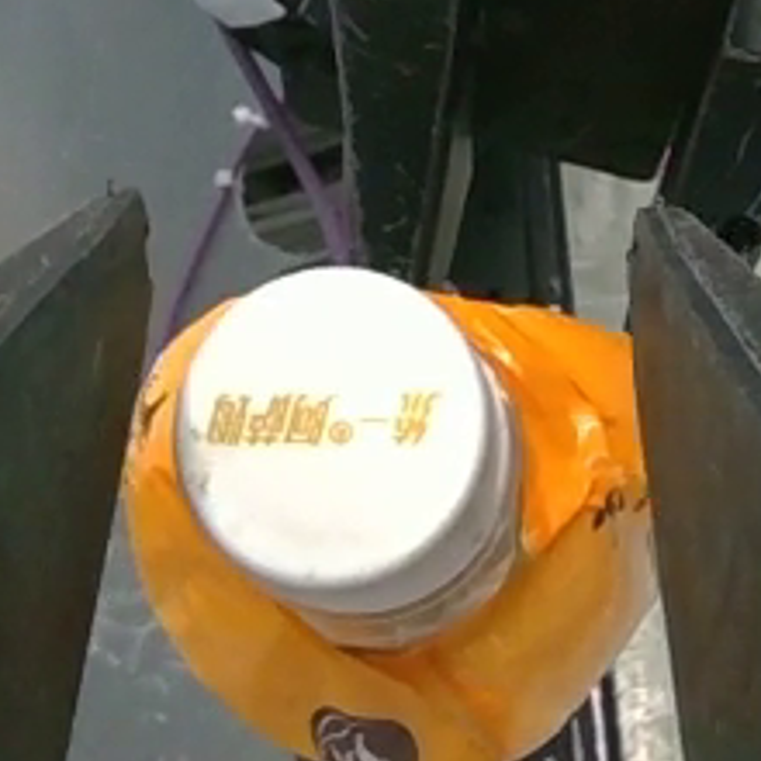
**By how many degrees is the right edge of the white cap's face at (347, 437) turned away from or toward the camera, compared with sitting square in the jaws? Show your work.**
Normal (right, down, forward): (-0.18, -0.14, -0.97)
Line between the fingertips: (1.00, 0.01, -0.04)
Result: Toward the camera by 8°

